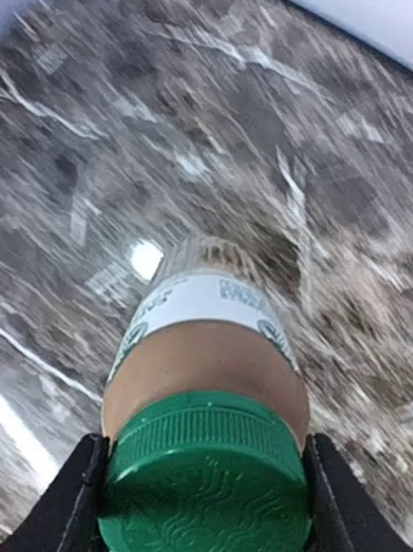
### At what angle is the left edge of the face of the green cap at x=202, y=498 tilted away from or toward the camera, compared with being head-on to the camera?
0 deg.

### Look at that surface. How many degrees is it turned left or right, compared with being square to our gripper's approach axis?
1 deg right.

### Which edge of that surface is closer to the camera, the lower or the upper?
Upper.

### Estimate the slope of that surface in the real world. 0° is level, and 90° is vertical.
30 deg.

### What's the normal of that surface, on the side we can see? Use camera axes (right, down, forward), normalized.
[0.01, 0.21, -0.98]

